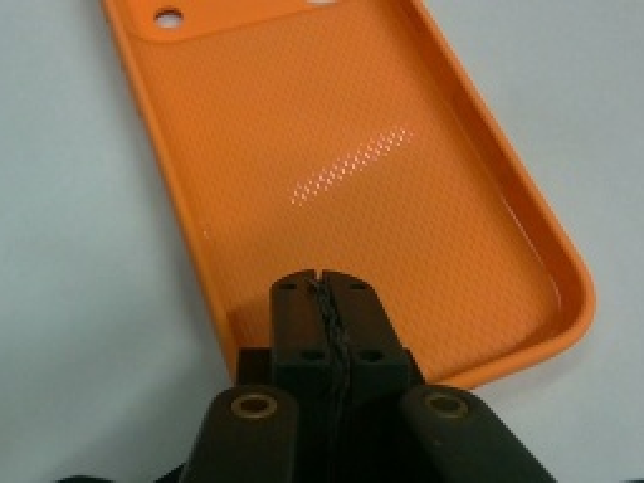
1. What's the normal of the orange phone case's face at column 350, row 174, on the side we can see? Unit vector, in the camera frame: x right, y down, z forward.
(0.08, -0.46, -0.88)
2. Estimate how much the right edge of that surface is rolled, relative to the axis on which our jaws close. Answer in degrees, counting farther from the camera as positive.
-1
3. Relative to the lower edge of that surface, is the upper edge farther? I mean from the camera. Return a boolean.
true
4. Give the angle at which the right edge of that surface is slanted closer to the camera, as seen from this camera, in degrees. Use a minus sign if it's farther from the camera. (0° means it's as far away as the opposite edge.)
-8
